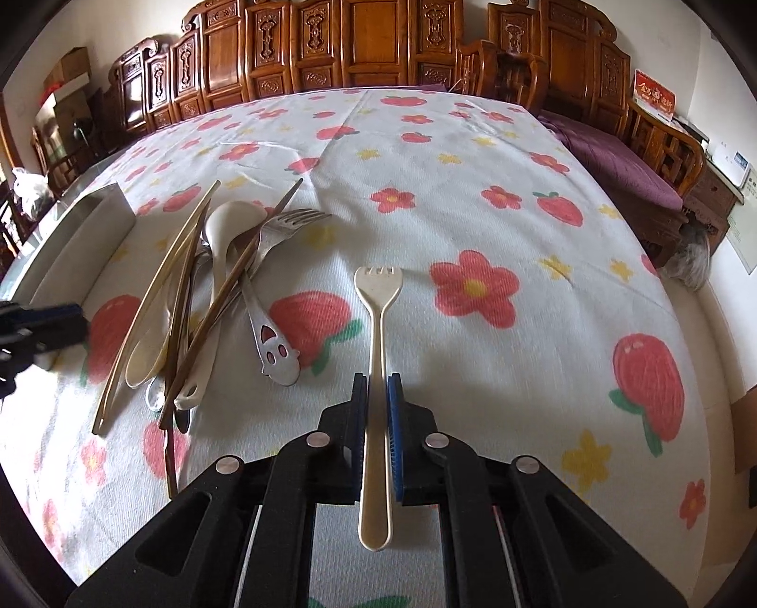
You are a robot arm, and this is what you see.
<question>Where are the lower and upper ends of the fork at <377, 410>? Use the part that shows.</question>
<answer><376, 551> and <378, 266></answer>
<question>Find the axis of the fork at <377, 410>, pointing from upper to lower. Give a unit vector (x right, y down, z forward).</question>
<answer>[0.00, 0.73, -0.68]</answer>
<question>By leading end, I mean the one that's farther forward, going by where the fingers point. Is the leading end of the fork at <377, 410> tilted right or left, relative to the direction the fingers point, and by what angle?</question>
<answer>0°</answer>
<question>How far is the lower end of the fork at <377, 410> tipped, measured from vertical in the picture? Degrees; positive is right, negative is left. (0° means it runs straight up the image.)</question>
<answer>0</answer>
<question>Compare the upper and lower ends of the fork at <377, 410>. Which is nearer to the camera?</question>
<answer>The lower end</answer>
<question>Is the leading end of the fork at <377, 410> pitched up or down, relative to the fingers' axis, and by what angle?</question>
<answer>34° up</answer>
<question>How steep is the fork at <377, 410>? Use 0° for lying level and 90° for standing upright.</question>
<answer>7°</answer>
